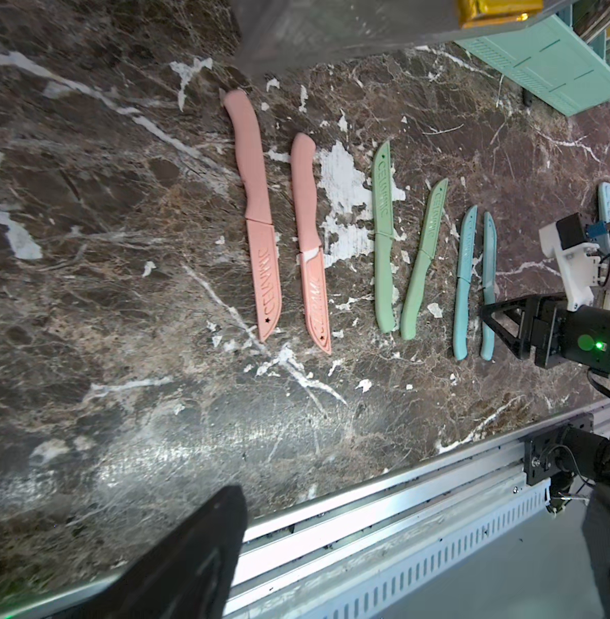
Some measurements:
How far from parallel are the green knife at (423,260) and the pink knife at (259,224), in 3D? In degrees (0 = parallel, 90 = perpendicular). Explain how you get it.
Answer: Ends: upper (443,177); lower (404,339)
Axis, lower to upper (right, down, forward): (0.27, -0.96, 0.06)
Other ends: upper (241,90); lower (274,339)
Other axis, lower to upper: (-0.12, -0.98, -0.14)
Result: 25°
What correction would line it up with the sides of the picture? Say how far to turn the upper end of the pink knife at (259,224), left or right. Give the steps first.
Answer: Ends: upper (241,90); lower (274,339)
Result: turn it 8° right
